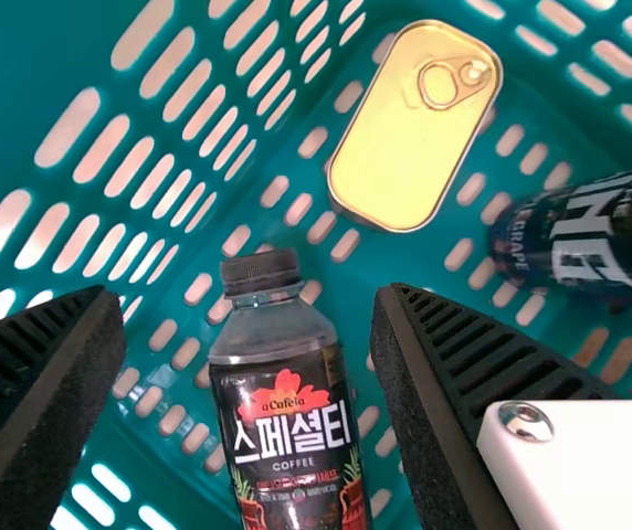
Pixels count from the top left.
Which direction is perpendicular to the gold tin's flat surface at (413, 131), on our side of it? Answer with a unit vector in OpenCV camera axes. x=0.07, y=0.00, z=-1.00
